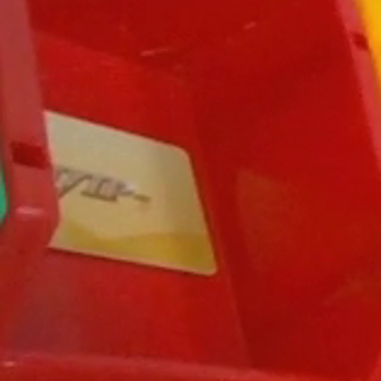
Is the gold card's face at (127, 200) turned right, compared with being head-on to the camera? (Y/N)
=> Y
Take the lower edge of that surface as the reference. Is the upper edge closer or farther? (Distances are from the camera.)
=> Farther
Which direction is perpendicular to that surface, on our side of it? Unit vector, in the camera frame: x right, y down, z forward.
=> [0.55, -0.50, -0.67]
